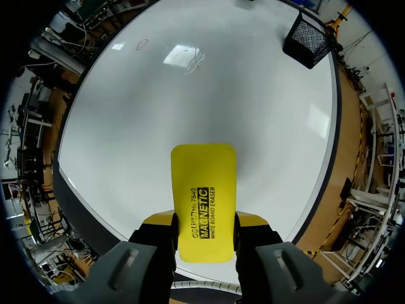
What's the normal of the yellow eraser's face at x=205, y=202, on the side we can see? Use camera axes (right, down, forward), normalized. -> (-0.03, -0.10, -0.99)
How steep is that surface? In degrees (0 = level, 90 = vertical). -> 5 deg
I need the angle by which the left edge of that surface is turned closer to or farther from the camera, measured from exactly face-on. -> 0 deg
